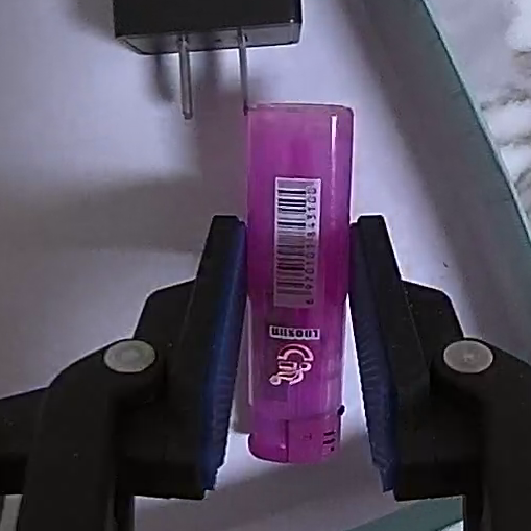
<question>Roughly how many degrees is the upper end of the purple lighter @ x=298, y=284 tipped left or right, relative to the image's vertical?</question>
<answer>1 deg right.</answer>
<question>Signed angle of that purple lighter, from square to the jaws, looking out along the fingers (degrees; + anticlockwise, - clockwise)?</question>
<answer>0</answer>
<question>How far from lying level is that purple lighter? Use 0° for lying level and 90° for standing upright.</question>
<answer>15 deg.</answer>
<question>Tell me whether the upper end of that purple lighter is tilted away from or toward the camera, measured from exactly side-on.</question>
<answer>Toward the camera.</answer>
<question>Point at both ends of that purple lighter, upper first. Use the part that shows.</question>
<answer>x=301, y=103 and x=296, y=464</answer>
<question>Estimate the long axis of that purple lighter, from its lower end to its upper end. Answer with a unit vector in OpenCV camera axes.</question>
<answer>[0.00, -0.92, -0.39]</answer>
